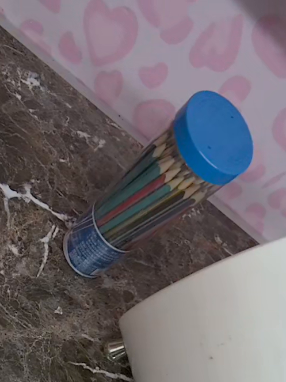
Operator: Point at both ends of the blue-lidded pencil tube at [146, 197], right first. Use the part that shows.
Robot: [240, 113] and [70, 265]
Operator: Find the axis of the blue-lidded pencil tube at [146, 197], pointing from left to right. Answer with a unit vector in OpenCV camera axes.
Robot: x=0.61, y=-0.51, z=-0.60
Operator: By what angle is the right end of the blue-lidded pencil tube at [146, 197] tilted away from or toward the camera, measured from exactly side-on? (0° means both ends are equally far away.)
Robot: 39 degrees toward the camera
